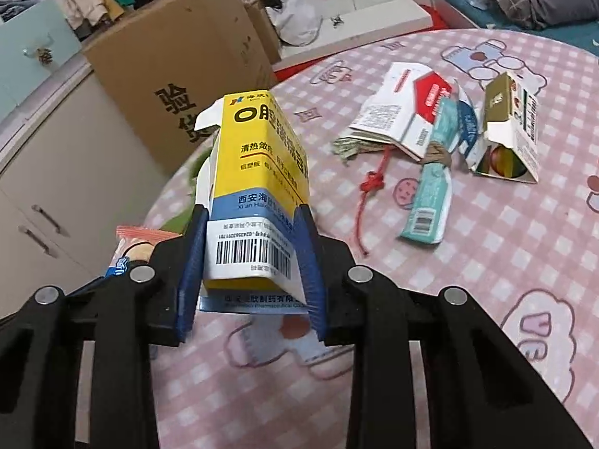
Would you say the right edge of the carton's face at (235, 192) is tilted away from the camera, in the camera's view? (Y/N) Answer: N
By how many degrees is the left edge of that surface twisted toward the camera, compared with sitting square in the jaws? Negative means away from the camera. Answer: -15
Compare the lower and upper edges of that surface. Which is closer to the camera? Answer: Lower
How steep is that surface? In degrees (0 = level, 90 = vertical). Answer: 14 deg
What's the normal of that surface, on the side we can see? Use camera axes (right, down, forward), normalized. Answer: (-0.14, -0.42, -0.90)
